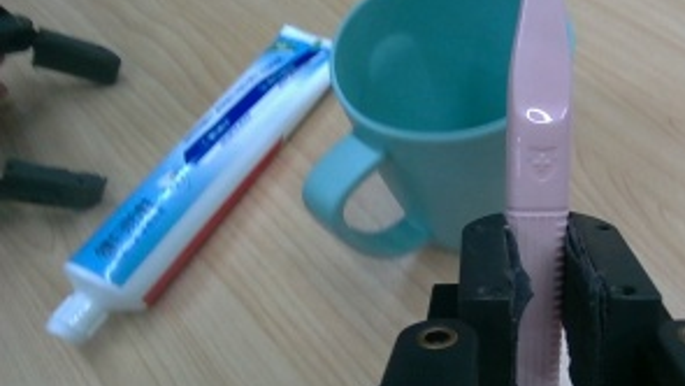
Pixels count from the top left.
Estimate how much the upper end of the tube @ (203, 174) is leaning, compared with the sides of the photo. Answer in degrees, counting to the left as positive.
-40
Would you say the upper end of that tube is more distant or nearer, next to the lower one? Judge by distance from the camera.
More distant
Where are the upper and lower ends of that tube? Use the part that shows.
(320, 33) and (65, 339)
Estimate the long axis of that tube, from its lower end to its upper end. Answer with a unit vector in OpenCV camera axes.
x=0.48, y=-0.77, z=0.41
